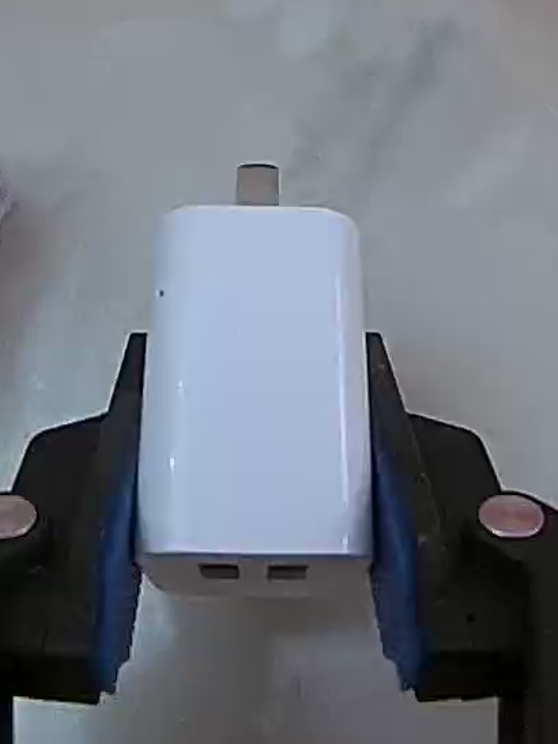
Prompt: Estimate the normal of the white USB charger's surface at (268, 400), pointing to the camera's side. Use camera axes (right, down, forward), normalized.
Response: [0.05, -0.33, -0.94]

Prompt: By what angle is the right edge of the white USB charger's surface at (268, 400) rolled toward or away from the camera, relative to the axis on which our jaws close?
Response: 1 degree away

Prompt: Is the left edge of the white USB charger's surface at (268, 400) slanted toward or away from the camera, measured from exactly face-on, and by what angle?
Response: 2 degrees toward

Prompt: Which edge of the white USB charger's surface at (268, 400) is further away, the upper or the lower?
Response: Upper

